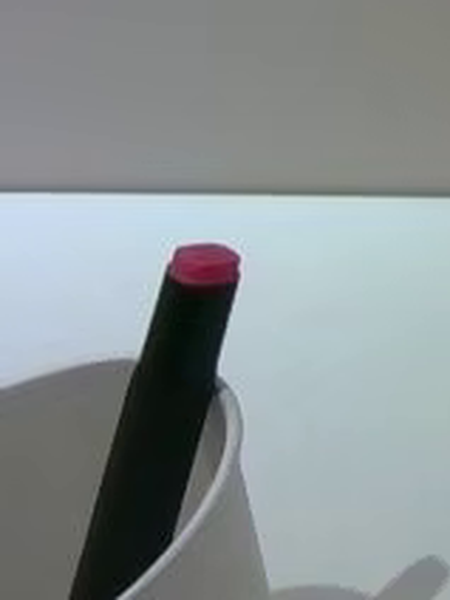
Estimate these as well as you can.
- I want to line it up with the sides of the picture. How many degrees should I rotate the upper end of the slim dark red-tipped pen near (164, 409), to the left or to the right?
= Turn it to the left by 17 deg.
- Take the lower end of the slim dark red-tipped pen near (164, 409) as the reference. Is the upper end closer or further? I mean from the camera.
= Closer.
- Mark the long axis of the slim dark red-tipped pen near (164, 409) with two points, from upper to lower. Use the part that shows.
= (213, 244) and (106, 598)
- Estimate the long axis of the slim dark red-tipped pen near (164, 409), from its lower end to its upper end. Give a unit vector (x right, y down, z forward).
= x=0.18, y=-0.92, z=-0.34
